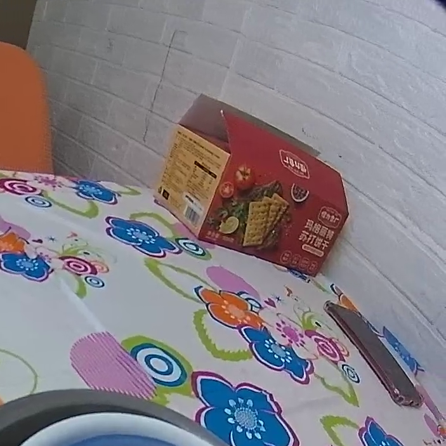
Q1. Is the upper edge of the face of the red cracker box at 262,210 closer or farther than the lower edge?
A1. closer

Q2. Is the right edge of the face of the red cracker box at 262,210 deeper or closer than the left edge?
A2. deeper

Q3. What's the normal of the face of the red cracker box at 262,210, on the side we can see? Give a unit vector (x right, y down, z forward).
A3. [0.50, 0.43, -0.75]

